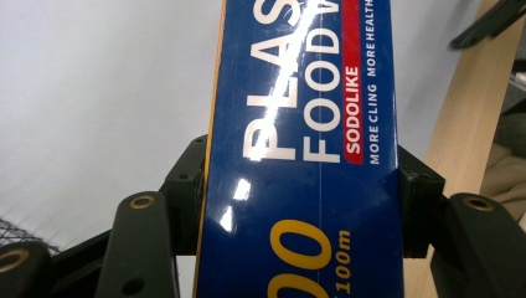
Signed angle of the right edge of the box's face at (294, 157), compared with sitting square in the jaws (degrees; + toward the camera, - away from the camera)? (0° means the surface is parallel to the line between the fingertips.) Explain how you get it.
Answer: Normal (right, down, forward): (-0.06, -0.22, -0.97)
Line between the fingertips: (1.00, 0.00, 0.00)
Result: 3
